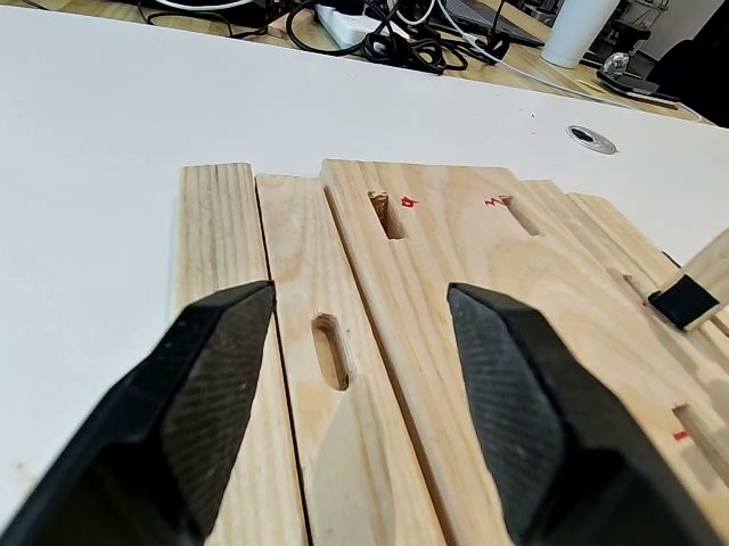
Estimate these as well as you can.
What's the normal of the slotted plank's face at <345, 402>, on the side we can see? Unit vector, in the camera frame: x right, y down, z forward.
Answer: x=0.17, y=-0.65, z=-0.74
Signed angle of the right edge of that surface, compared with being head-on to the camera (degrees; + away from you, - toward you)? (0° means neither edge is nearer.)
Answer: 8
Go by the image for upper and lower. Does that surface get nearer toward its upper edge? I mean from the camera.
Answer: No
